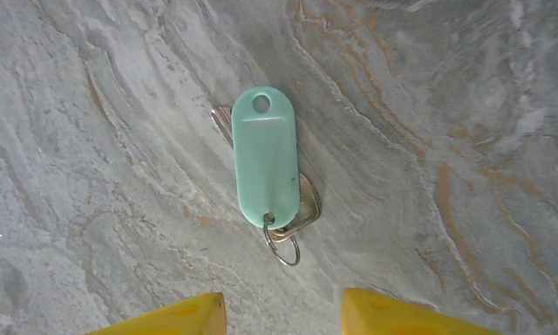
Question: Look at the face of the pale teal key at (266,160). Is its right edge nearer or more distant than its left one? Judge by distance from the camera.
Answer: nearer

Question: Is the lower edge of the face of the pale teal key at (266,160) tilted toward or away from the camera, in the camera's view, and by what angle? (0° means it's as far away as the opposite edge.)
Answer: 7° away from the camera

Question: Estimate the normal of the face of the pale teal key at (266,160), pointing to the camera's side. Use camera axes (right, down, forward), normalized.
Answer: (-0.22, 0.15, -0.96)

